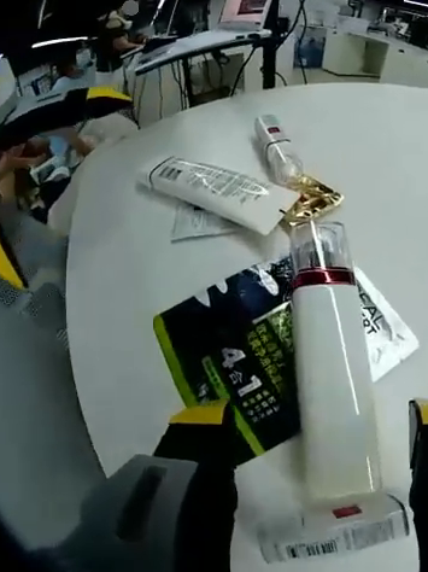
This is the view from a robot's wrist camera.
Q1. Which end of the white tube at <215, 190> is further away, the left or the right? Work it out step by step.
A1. Ends: right <290, 217>; left <141, 167>
Axis, left to right (right, down, forward): [0.83, 0.40, -0.39]
Result: The left end

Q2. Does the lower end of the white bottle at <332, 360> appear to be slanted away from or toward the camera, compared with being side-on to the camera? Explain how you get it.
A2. Ends: lower <346, 497>; upper <316, 221>
Axis, upper to lower (right, down, forward): [-0.09, 0.90, -0.43]
Result: Toward the camera

